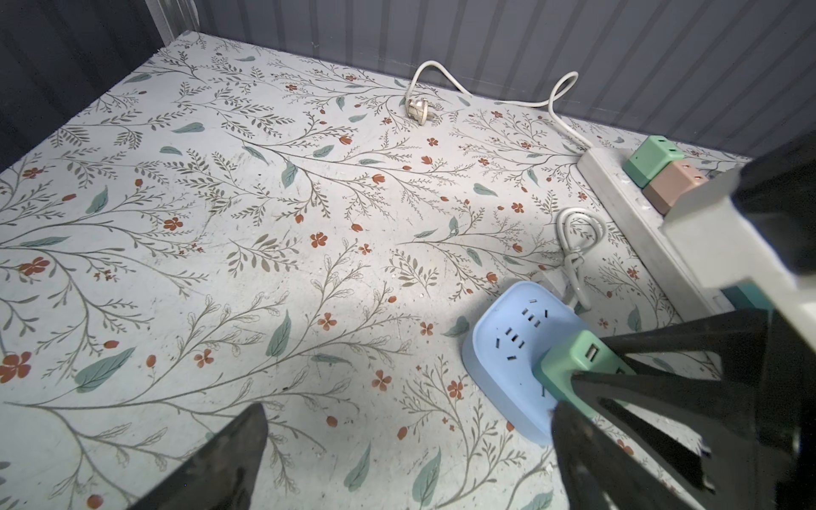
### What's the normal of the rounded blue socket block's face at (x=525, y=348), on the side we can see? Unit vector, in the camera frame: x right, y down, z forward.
[0.17, -0.56, -0.81]

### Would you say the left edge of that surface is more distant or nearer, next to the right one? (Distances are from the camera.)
Nearer.

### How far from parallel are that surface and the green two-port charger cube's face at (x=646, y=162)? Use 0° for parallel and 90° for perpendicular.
88 degrees.

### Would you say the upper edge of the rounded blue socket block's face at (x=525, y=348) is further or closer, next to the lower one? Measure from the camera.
Further.

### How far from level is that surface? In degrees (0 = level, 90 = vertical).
0 degrees.

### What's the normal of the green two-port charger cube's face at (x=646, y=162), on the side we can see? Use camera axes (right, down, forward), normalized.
[-0.97, 0.09, -0.22]

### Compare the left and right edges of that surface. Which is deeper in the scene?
The left edge.

